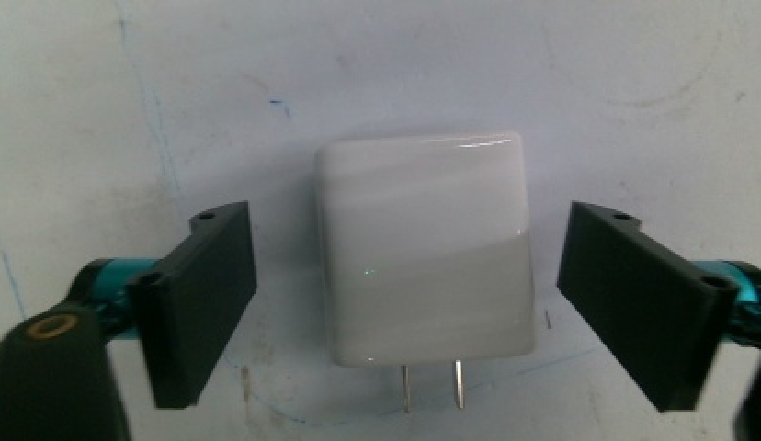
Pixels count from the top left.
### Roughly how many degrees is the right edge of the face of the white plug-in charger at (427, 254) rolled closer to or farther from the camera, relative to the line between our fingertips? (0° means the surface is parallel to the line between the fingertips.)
2° closer

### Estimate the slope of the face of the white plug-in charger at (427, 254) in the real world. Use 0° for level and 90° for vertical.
2°

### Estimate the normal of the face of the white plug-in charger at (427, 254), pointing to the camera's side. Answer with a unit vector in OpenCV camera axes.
x=-0.01, y=0.02, z=-1.00

